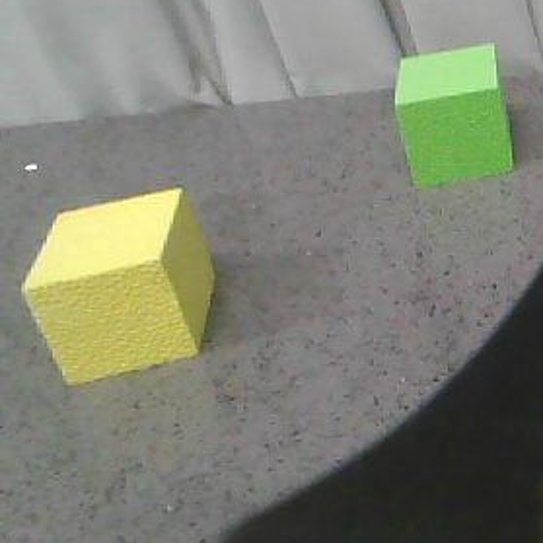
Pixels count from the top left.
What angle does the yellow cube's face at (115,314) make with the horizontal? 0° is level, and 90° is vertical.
89 degrees
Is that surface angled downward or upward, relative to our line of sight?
Downward
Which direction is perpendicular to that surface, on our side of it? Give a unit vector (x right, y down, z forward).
x=-0.04, y=0.61, z=-0.79
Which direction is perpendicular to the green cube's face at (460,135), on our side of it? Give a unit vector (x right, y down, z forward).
x=-0.13, y=0.63, z=-0.76
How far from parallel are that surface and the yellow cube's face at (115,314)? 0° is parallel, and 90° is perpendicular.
5 degrees
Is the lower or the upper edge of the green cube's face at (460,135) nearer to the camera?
The upper edge
